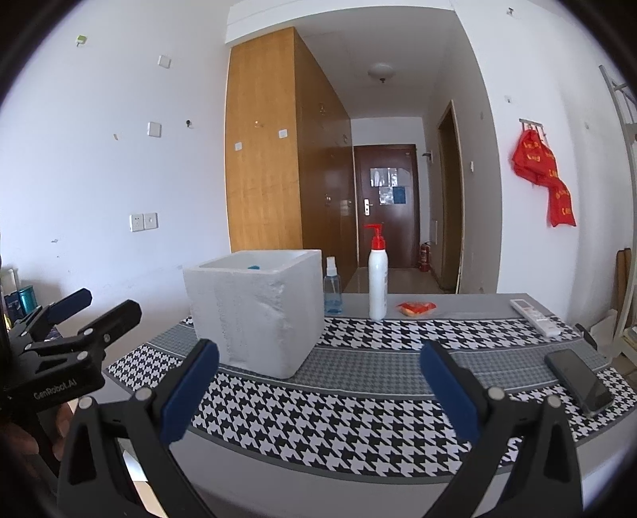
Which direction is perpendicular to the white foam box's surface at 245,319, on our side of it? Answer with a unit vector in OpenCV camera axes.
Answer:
[-0.32, 0.20, -0.93]
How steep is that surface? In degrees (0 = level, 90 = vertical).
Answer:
90°
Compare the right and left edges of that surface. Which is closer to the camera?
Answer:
Right
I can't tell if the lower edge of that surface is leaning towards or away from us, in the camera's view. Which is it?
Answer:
Away
